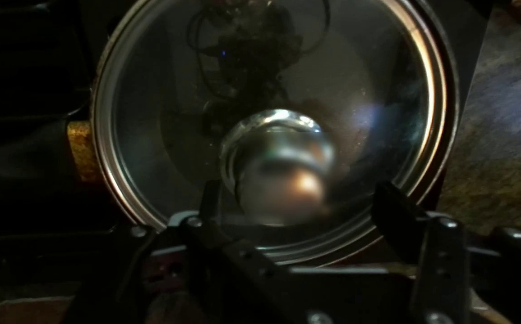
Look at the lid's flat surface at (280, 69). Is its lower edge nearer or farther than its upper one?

farther

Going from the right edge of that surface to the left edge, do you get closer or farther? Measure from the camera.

closer

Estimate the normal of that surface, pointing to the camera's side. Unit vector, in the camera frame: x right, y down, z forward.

x=0.08, y=0.52, z=-0.85

